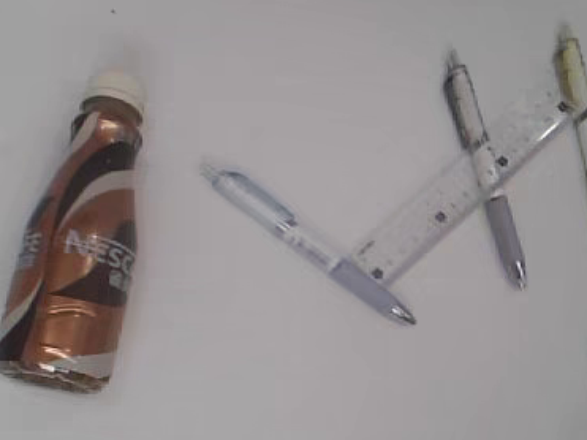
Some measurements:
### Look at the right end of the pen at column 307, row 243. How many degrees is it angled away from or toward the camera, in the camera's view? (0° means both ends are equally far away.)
5° away

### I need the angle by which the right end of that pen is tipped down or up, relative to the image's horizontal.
38° down

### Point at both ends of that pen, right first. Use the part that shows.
column 412, row 325 and column 205, row 162

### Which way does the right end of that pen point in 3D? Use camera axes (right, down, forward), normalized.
(0.78, 0.62, 0.05)

